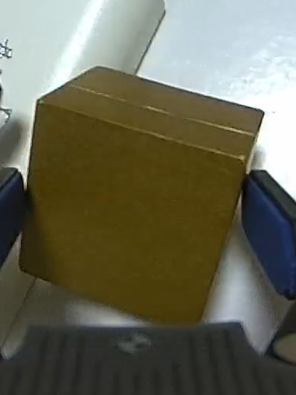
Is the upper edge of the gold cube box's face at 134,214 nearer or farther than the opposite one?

nearer

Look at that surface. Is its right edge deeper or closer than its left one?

closer

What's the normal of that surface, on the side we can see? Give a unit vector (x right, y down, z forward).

[-0.25, 0.43, -0.87]

